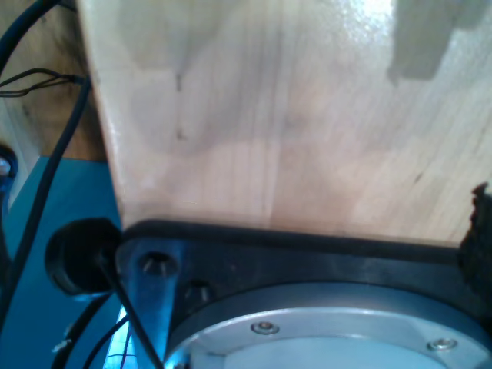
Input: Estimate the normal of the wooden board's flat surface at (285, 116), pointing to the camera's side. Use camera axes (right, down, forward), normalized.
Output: [-0.06, 0.70, -0.72]
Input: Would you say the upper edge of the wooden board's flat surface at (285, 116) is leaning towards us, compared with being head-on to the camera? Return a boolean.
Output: true
